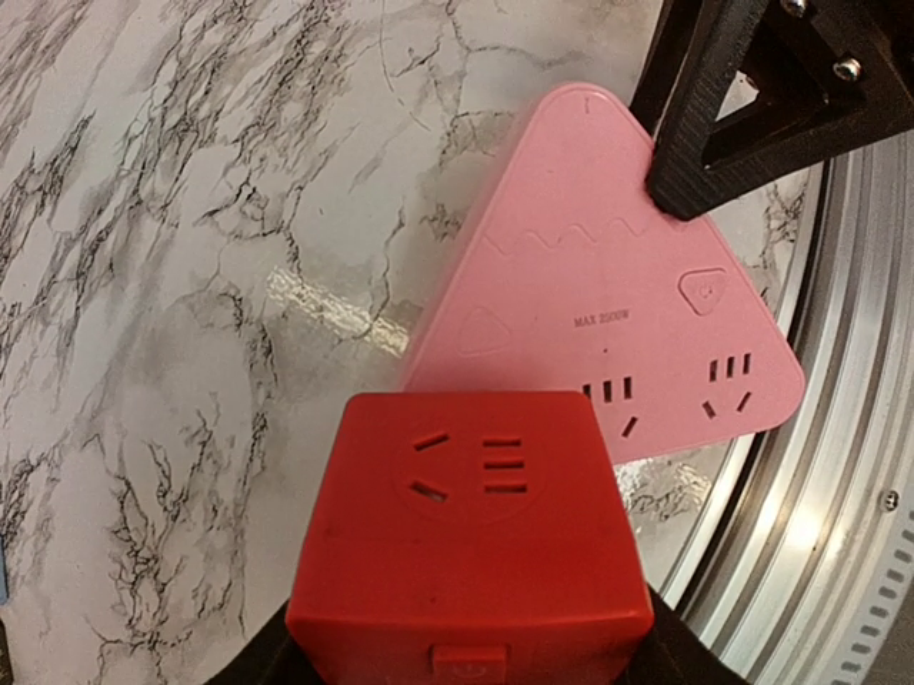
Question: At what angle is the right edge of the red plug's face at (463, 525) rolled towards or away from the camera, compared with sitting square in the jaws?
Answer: away by 1°

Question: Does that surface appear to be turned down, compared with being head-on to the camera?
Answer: no

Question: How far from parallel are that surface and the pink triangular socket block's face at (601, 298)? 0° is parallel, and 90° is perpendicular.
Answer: 81°

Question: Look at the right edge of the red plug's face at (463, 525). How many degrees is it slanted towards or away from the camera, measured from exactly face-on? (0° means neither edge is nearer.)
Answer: 0°

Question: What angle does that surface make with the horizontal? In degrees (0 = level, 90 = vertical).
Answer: 52°

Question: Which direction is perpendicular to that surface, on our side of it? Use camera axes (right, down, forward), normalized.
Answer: [-0.01, -0.86, -0.50]

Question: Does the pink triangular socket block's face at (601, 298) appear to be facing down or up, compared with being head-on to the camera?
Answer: down

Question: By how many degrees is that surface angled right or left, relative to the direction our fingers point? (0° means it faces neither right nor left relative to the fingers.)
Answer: left by 1°

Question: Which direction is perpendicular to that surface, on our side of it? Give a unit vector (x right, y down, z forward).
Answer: [-0.03, 0.35, -0.93]

